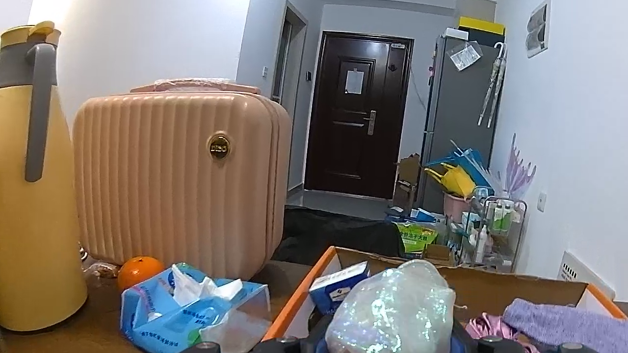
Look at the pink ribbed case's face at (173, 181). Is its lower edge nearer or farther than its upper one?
Farther
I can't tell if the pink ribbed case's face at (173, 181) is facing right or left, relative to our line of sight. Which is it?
Left
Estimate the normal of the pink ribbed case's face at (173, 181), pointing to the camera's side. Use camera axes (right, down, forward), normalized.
[-0.18, 0.13, -0.98]
